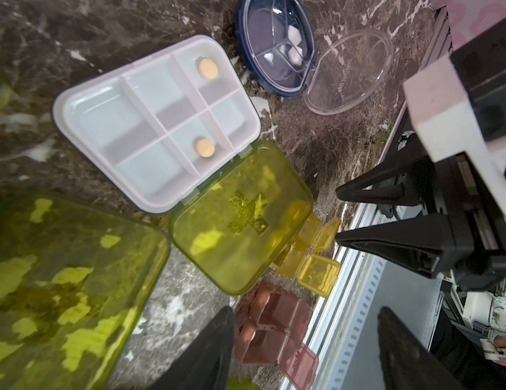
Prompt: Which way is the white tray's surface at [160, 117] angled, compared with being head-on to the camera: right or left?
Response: Right

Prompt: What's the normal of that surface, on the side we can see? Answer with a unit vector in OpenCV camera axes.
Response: [0.52, 0.16, -0.84]

